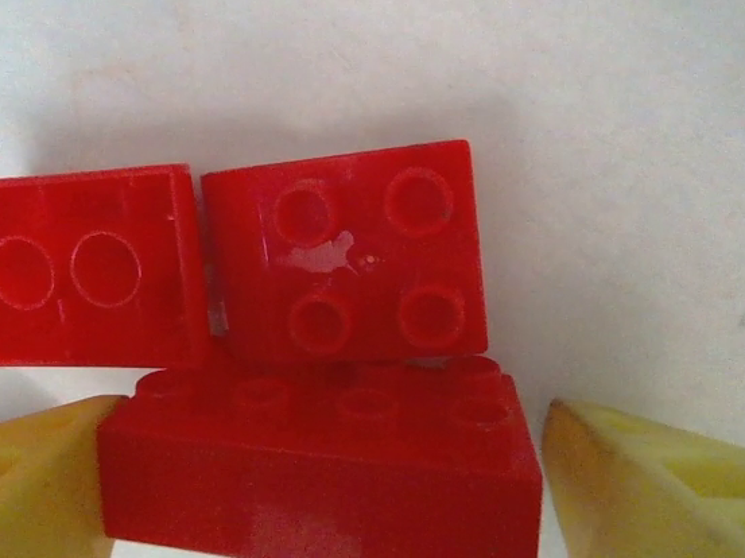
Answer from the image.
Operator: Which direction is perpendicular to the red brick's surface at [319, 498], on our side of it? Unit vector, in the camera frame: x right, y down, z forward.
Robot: (-0.12, 0.19, -0.97)
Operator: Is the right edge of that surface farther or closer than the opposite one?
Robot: Closer.
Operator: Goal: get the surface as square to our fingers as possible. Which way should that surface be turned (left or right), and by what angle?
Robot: Turn it right by 11°.
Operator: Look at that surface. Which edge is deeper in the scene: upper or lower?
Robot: Lower.
